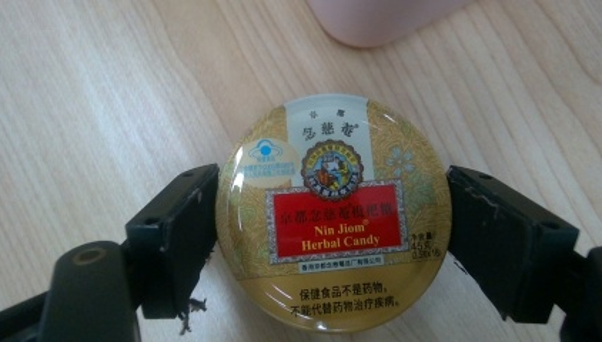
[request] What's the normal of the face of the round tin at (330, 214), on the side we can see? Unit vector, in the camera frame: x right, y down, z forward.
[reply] [0.04, -0.06, -1.00]
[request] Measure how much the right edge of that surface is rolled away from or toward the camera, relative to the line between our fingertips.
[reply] 1 degree away
